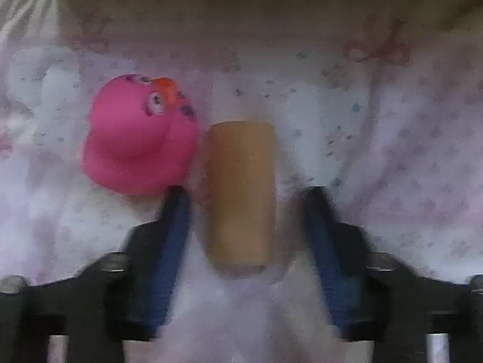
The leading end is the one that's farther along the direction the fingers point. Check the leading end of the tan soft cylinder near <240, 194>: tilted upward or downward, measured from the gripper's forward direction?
up
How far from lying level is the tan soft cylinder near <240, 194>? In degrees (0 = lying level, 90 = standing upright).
1 degree
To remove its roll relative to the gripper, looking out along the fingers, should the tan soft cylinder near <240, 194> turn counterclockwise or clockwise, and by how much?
turn it CCW by 6 degrees
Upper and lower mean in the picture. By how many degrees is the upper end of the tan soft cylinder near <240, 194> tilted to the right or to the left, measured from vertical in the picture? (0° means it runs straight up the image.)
right by 5 degrees
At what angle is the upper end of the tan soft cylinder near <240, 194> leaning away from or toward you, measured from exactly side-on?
toward by 5 degrees
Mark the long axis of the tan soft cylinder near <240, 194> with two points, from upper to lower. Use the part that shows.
<247, 121> and <234, 267>
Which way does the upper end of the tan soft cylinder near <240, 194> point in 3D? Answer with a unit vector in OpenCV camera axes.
[0.09, -0.99, -0.05]
